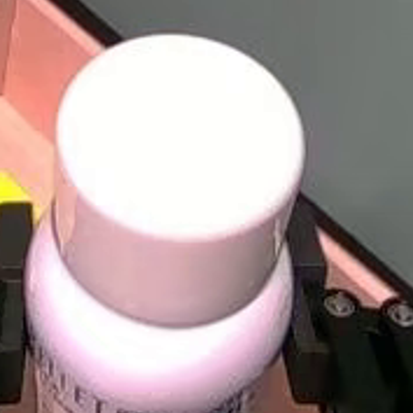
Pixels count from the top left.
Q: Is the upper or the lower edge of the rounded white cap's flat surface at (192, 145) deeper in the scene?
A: upper
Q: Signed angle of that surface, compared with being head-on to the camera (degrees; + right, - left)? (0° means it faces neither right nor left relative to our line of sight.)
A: 6
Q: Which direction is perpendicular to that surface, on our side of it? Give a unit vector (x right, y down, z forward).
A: [0.09, -0.56, -0.82]
